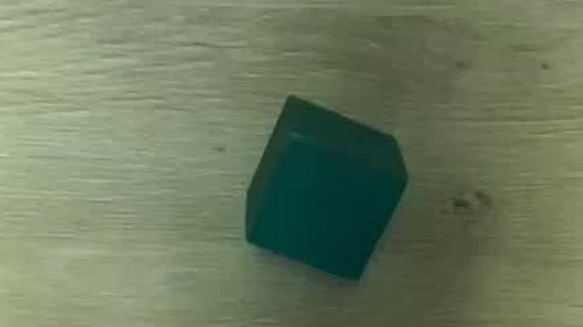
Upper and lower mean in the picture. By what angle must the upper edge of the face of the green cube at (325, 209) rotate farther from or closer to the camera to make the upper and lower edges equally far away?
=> turn it 26 deg farther from the camera
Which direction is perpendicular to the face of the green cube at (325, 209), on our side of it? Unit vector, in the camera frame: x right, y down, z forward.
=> x=-0.04, y=0.39, z=-0.92
